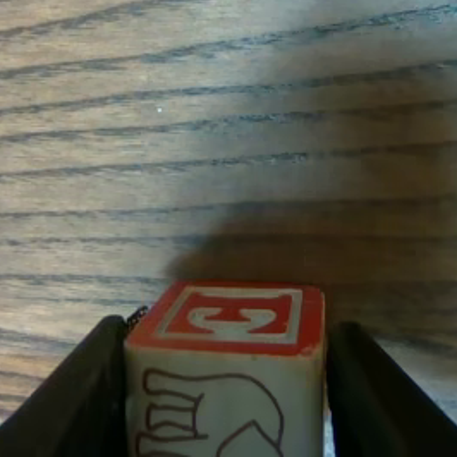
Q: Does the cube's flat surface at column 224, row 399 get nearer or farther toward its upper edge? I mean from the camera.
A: nearer
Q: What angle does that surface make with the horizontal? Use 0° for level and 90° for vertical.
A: 10°
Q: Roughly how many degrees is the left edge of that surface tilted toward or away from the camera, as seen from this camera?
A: away by 6°
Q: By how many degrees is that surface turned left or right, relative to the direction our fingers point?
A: left by 4°
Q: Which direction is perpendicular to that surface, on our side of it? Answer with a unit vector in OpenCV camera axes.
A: (-0.09, 0.20, -0.98)
